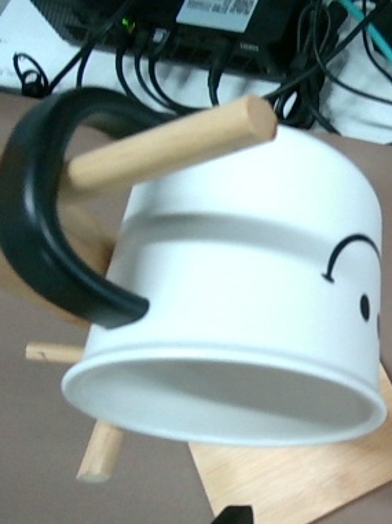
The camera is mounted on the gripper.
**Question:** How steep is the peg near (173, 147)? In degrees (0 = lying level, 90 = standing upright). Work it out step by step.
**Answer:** Ends: left (61, 187); right (273, 111)
Axis, right to left (right, down, forward): x=-0.73, y=0.23, z=0.65
Up: x=-0.41, y=-0.44, z=-0.80
Result: 19°

